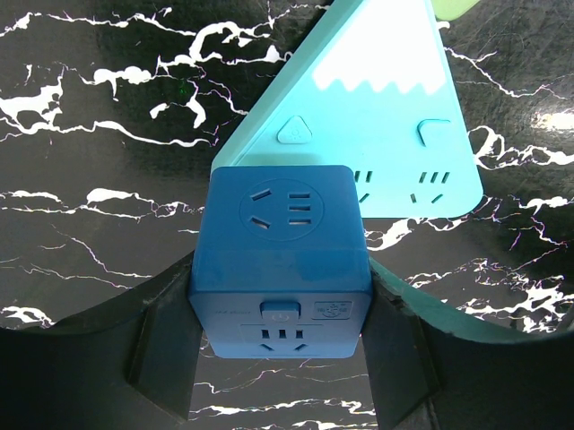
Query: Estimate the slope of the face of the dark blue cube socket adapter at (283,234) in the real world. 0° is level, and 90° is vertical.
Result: 68°
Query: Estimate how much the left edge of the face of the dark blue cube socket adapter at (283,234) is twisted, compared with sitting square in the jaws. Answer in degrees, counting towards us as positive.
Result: -1
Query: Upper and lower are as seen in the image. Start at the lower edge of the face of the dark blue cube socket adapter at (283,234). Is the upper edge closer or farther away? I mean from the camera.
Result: Farther away
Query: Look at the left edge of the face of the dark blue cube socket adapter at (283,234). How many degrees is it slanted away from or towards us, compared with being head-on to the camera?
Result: 1° away
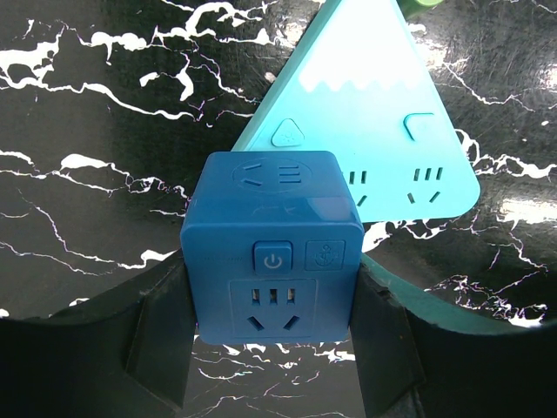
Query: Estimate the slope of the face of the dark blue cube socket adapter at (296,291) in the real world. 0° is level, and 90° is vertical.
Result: 12°
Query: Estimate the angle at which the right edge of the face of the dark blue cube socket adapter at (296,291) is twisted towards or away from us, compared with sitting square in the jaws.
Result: 1° away
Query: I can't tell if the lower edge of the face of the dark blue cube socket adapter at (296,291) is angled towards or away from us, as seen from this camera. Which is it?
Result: Away
